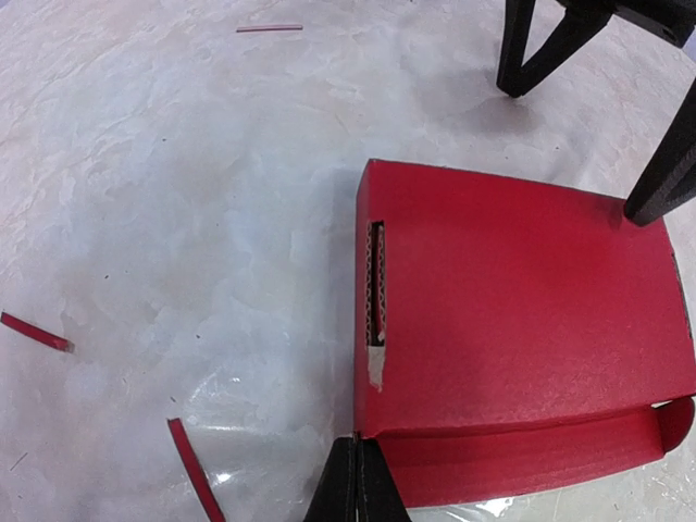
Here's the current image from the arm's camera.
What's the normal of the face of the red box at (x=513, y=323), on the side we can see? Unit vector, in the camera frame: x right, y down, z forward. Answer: (0.08, -0.41, -0.91)
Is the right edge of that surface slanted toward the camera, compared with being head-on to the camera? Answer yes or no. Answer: No
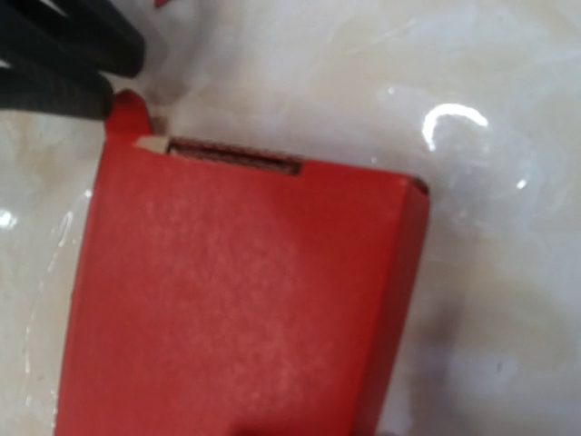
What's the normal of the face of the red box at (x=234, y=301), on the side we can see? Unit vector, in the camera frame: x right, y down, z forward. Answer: (-0.39, -0.07, -0.92)
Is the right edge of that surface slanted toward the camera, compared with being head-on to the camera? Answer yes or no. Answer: Yes
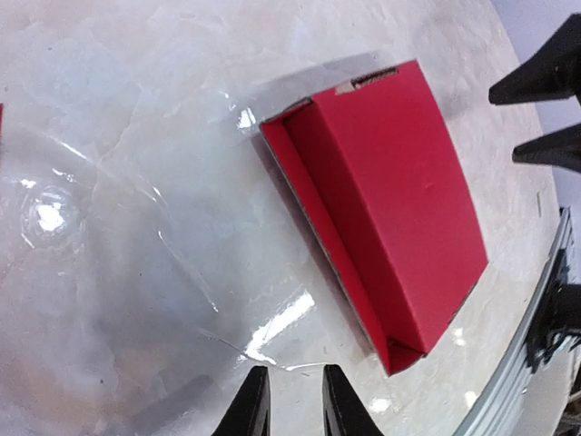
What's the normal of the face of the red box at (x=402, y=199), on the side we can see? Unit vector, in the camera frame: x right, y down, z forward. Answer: (0.48, -0.05, -0.88)
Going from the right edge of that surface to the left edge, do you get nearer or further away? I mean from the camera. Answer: Nearer
